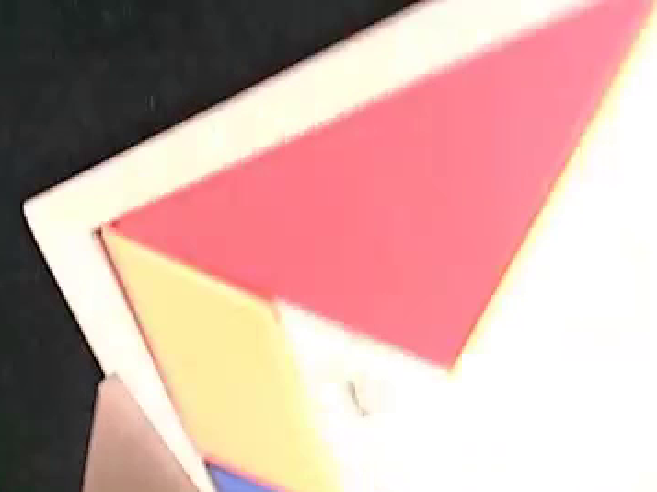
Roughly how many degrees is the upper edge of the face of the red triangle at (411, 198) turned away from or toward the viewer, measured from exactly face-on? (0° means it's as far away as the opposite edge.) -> 9° toward
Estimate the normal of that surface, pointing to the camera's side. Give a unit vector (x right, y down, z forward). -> [0.02, 0.21, -0.98]
